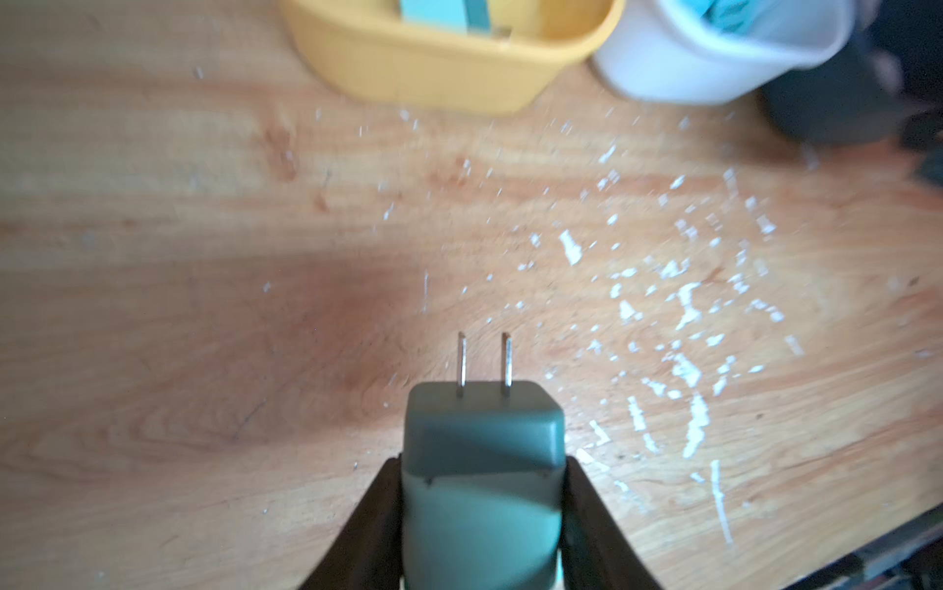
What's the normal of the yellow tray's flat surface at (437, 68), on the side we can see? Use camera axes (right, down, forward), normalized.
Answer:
(0.00, 0.99, 0.11)
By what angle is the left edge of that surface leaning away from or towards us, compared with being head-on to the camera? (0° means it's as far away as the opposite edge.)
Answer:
3° away.
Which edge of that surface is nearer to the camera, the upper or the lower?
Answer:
Upper.
